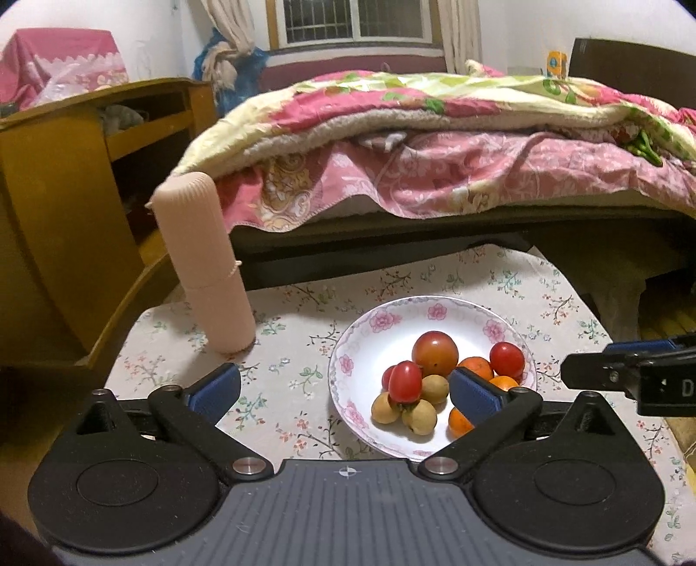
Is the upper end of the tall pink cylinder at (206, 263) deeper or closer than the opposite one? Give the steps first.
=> Ends: upper (179, 174); lower (240, 350)
Axis, lower to upper (right, down, forward): [-0.06, -0.80, -0.60]
Result: Closer.
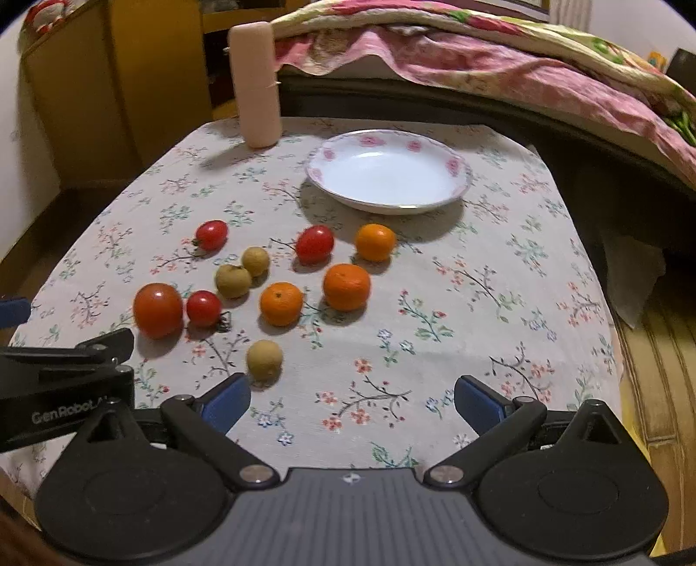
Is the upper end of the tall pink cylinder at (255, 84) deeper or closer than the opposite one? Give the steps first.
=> Ends: upper (247, 23); lower (264, 147)
Axis, lower to upper (right, down, forward): [0.00, -0.63, -0.77]
Result: Closer.
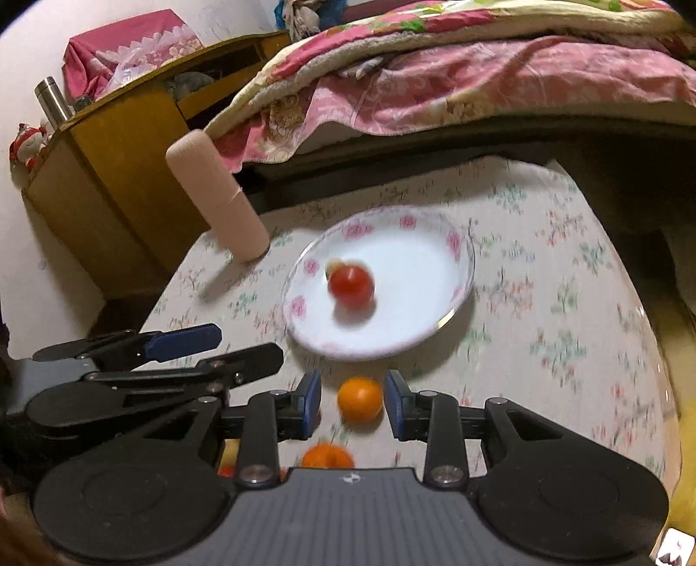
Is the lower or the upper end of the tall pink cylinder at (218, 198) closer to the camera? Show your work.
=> Ends: lower (259, 256); upper (179, 139)
Axis, upper to lower (right, down, forward): [0.34, 0.64, 0.69]
Result: The upper end.
